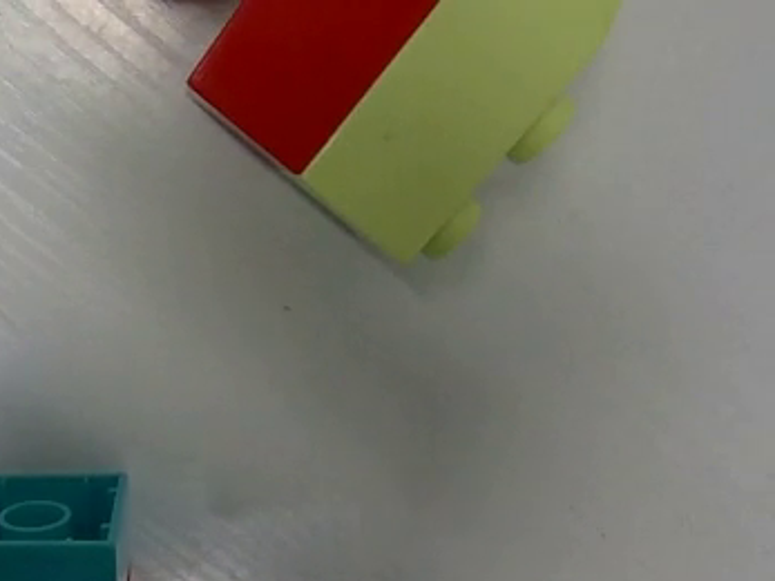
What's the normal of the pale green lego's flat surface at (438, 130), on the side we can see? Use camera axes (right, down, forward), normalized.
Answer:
(0.21, 0.18, -0.96)
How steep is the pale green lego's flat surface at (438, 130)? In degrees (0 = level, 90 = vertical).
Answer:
1°
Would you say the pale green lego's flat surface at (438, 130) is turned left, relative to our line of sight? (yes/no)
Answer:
no
